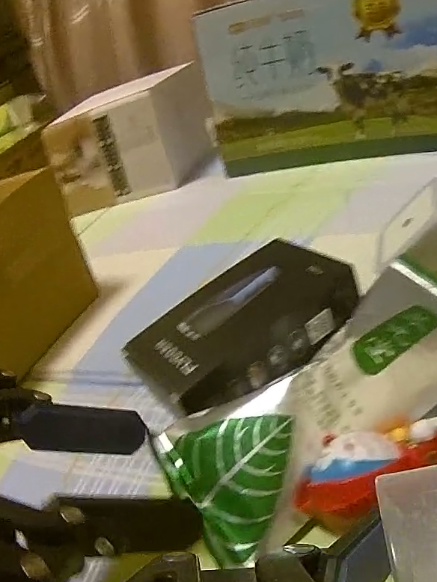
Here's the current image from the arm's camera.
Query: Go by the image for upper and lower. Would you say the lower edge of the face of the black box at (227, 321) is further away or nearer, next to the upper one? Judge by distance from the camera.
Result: nearer
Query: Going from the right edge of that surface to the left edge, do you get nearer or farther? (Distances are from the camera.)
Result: farther
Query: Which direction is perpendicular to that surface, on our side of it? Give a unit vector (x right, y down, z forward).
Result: x=-0.34, y=-0.80, z=-0.49
